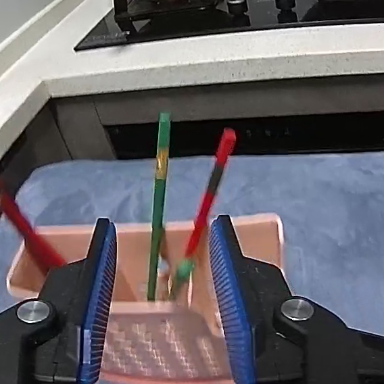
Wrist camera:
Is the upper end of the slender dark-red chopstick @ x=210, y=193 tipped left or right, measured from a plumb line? right
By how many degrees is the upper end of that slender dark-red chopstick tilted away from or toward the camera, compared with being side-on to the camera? toward by 26 degrees
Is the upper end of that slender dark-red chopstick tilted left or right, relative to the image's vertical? right
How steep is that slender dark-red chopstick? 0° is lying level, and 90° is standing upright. 58 degrees
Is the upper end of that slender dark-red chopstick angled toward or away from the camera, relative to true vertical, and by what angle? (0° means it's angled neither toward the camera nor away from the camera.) away by 15 degrees
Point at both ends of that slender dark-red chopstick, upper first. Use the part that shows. x=231, y=129 and x=187, y=257
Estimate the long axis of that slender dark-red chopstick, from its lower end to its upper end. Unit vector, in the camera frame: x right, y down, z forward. (0.27, -0.86, -0.44)
